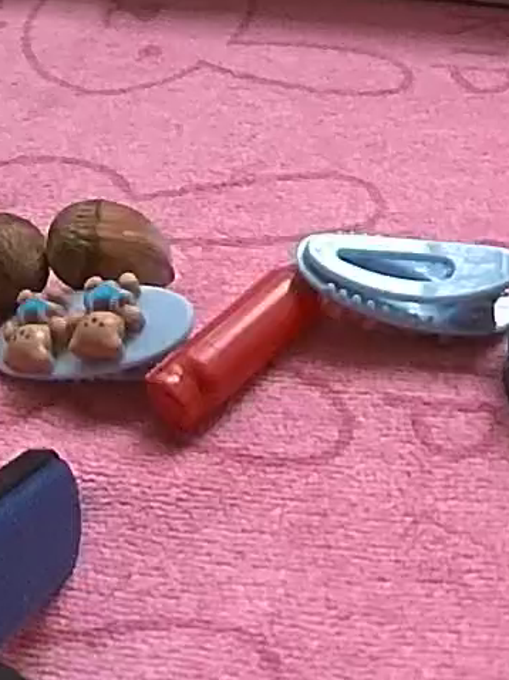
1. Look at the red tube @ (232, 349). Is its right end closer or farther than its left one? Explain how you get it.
Ends: right (308, 284); left (157, 414)
Axis, left to right (right, down, forward): x=0.64, y=-0.56, z=0.52
Result: farther
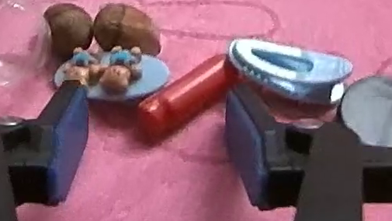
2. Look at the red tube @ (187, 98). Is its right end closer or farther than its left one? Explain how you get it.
Ends: right (233, 65); left (140, 130)
Axis, left to right (right, down, forward): x=0.72, y=-0.51, z=0.47
Result: farther
